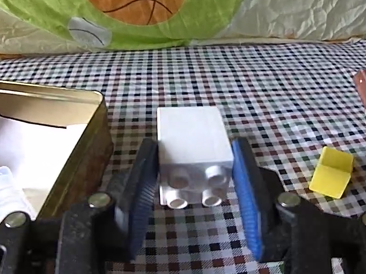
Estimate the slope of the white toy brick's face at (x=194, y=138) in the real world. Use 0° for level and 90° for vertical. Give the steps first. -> Normal (right, down, forward): (0.01, -0.70, -0.71)
Up: (0.02, -0.75, -0.66)
Result: 4 degrees
